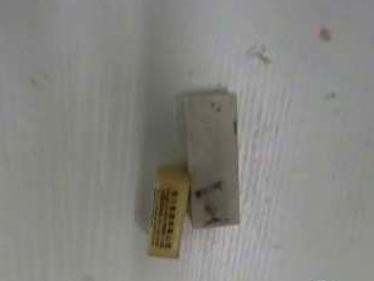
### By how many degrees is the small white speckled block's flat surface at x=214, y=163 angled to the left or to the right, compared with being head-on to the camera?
to the right by 10°

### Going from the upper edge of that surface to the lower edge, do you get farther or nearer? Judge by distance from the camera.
farther

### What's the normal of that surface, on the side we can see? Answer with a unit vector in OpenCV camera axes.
x=0.11, y=0.18, z=-0.98

